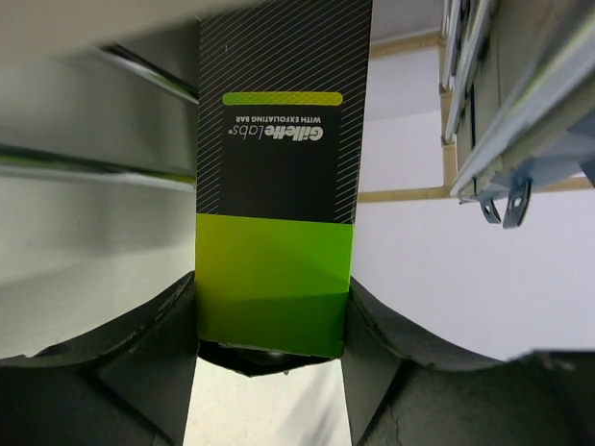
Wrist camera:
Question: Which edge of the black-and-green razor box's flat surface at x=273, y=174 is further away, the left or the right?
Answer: left

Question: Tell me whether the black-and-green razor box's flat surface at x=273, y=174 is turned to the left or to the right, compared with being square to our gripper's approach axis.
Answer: left

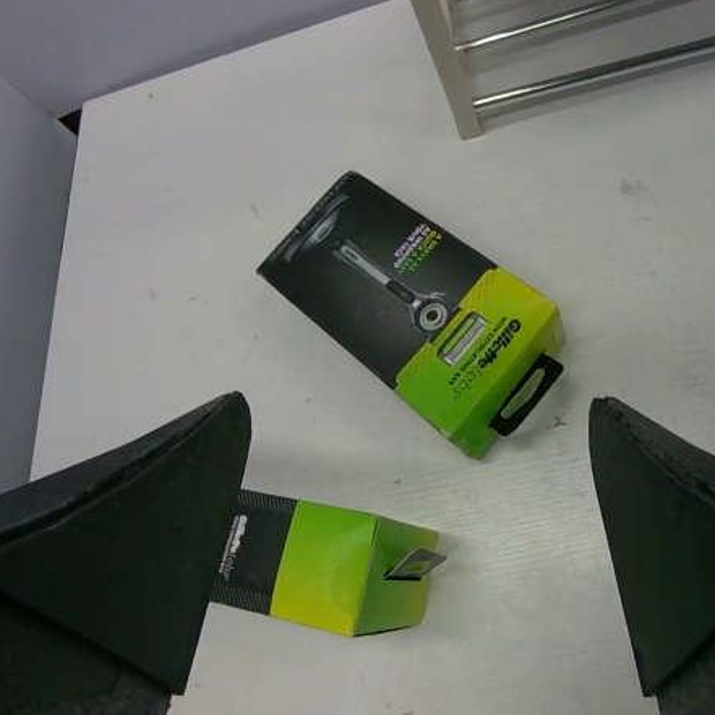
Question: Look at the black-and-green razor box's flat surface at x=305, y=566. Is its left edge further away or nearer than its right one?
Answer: further away

